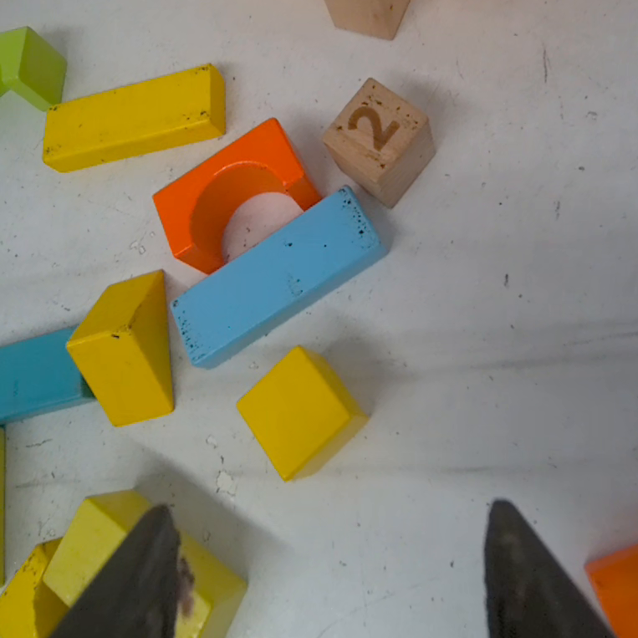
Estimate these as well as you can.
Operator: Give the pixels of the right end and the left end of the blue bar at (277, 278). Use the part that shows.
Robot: (367, 216) and (181, 344)
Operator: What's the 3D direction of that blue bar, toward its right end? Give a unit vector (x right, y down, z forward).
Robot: x=0.84, y=-0.52, z=-0.17
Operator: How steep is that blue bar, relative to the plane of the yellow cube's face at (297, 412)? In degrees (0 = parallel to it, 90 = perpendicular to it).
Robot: 0 degrees
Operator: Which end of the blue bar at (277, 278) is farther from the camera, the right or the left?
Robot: the left end
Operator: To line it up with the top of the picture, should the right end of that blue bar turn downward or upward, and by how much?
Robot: turn it 34 degrees downward
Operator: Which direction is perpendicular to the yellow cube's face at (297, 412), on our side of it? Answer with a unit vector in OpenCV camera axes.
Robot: x=-0.26, y=-0.13, z=-0.96
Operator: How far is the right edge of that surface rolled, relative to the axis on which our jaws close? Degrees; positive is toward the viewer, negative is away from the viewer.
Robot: 15
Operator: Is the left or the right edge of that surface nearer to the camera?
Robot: the right edge
